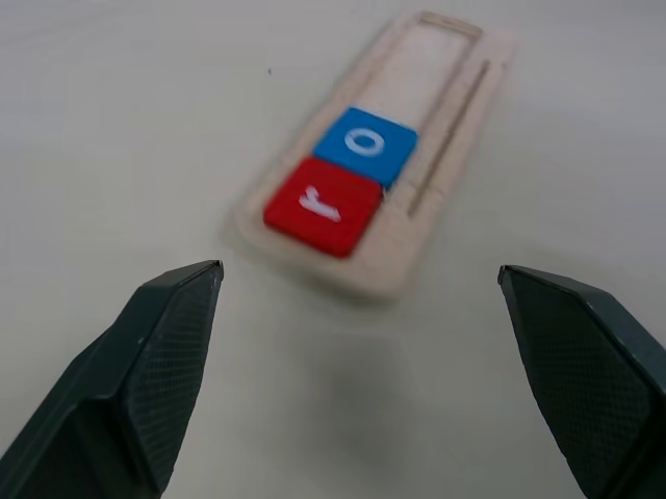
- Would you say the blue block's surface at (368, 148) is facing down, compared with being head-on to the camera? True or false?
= False.
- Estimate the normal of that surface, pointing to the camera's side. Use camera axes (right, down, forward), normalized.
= (0.04, -0.55, -0.83)
